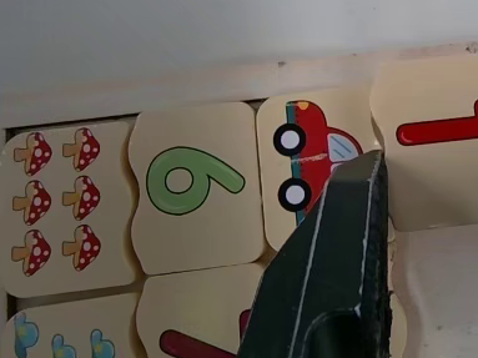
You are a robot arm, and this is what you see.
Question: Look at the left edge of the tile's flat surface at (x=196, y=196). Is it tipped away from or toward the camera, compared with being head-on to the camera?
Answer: away

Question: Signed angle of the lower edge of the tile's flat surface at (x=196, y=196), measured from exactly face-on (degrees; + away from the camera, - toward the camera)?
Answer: -2

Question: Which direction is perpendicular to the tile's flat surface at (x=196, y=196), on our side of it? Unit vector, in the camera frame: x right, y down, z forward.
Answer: [-0.30, -0.06, -0.95]

